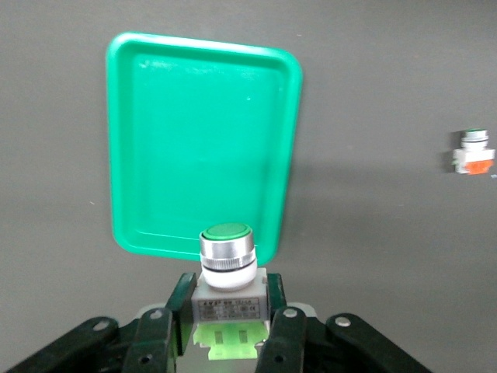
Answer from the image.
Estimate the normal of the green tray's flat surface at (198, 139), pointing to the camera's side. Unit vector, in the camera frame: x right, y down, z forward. (-0.03, 0.30, -0.95)
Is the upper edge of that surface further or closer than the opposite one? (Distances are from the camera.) Closer.
